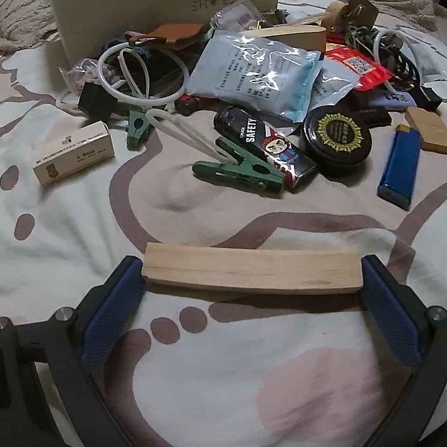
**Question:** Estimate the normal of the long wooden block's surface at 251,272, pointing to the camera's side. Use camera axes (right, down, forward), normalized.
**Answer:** [-0.12, -0.46, -0.88]

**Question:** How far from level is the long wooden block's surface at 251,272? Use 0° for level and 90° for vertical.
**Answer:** 7°

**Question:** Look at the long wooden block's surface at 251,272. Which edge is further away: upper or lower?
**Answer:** upper

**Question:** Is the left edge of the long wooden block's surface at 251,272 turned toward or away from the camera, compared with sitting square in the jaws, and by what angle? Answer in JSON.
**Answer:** {"direction": "away", "degrees": 3}

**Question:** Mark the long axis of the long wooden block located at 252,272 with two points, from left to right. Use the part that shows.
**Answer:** 143,260 and 362,273

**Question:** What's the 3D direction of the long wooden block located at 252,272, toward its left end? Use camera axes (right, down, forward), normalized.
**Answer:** [-0.98, -0.06, 0.17]

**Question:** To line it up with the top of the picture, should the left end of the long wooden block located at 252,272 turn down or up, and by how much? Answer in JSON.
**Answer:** {"turn": "down", "degrees": 3}

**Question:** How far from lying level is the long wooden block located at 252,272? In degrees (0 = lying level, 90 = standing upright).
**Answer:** 3°

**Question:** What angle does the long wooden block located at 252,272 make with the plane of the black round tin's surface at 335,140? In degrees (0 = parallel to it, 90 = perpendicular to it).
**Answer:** 2°

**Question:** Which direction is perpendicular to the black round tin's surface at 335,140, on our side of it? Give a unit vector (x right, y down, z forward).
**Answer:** [-0.10, -0.28, -0.95]

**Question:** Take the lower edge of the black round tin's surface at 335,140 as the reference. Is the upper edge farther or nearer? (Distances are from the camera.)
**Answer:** farther

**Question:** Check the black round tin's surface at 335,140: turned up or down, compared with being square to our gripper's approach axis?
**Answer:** up

